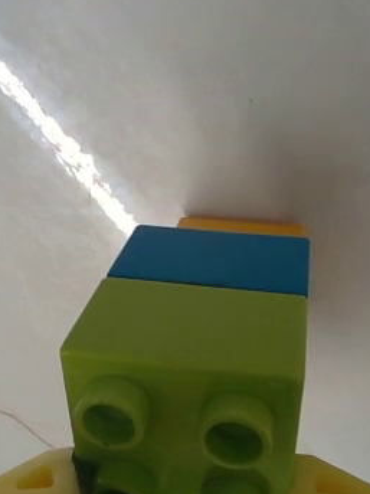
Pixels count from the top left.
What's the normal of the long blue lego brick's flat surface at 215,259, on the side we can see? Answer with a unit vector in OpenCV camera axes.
(0.02, -0.91, -0.42)
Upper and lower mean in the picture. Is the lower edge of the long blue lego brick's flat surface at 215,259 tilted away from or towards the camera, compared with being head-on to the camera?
towards
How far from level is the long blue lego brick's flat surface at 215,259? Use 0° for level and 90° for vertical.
89°
